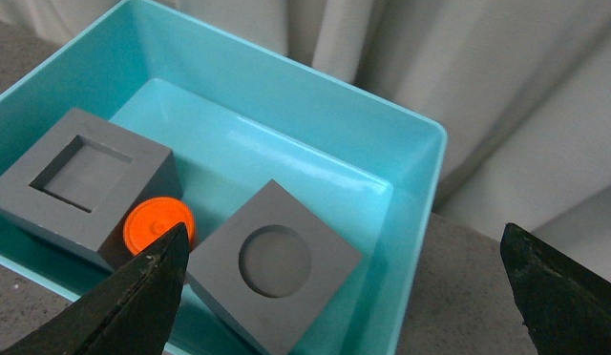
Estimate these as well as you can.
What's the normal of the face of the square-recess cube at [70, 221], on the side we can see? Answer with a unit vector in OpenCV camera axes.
(0.16, -0.50, -0.85)
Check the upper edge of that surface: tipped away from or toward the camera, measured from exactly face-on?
away
